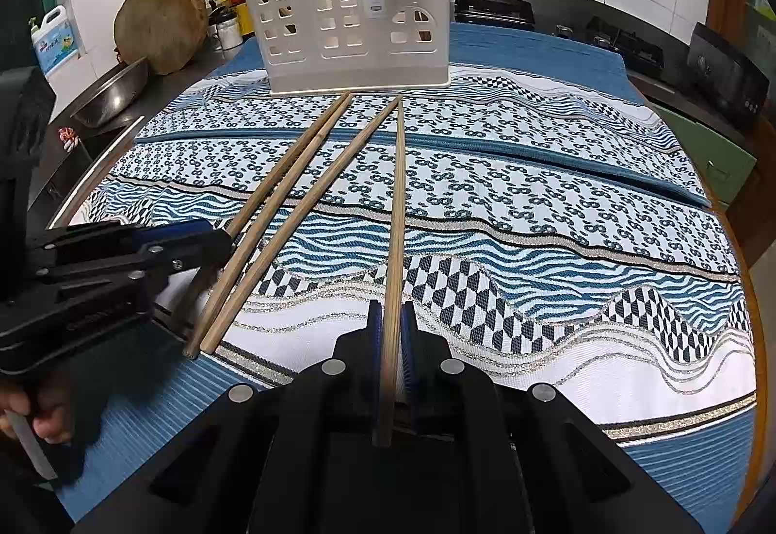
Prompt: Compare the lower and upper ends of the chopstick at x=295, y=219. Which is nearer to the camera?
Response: Lower.

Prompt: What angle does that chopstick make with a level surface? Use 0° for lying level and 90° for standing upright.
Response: 0 degrees.

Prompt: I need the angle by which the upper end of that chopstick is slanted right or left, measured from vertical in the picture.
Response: 38 degrees right.

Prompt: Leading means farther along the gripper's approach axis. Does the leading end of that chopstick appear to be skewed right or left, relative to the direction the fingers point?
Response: Right.

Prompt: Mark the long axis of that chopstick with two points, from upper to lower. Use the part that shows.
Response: x=400, y=96 and x=204, y=351

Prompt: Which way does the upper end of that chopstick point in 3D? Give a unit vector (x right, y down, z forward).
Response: x=0.42, y=-0.80, z=0.43

